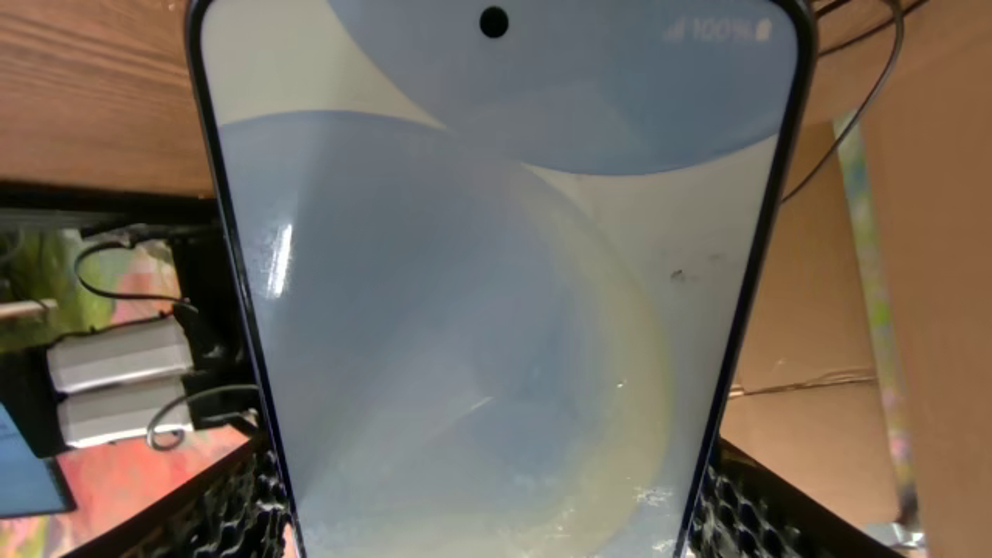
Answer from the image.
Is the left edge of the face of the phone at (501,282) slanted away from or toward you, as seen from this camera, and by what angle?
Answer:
0°
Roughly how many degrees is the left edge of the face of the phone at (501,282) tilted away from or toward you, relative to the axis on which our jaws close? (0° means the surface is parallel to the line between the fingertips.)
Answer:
away by 1°
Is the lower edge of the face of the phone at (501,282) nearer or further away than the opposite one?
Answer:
further away
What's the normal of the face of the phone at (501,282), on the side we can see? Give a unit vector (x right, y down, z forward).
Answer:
x=-0.01, y=0.38, z=-0.93
